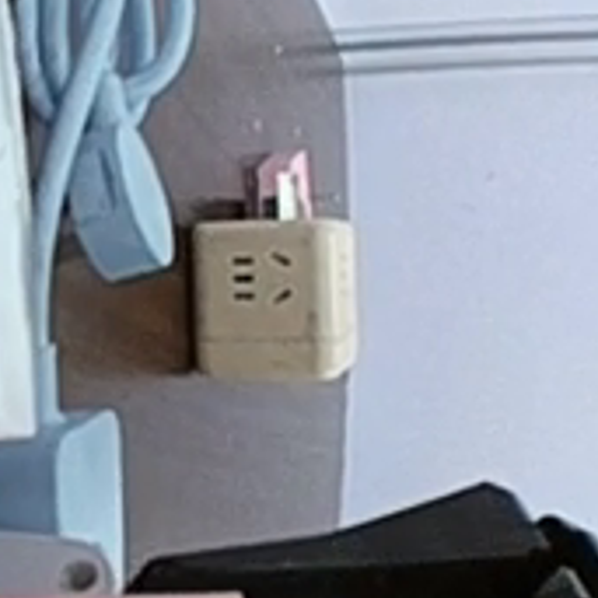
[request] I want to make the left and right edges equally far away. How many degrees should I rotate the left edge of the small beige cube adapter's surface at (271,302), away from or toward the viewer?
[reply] Turn it toward the viewer by 11 degrees.
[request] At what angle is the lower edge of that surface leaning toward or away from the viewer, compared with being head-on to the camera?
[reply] Away from the viewer by 3 degrees.
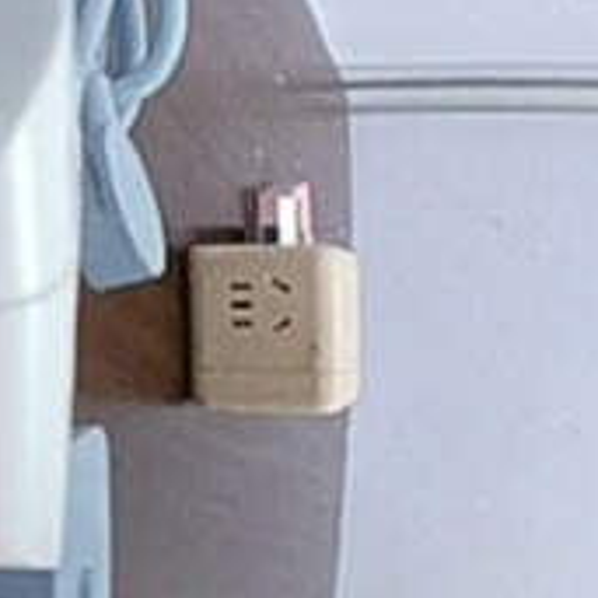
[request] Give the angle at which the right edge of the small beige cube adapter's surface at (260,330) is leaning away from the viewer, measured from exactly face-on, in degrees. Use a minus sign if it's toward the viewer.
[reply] -12
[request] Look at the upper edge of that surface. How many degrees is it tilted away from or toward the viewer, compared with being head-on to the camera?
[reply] Toward the viewer by 2 degrees.
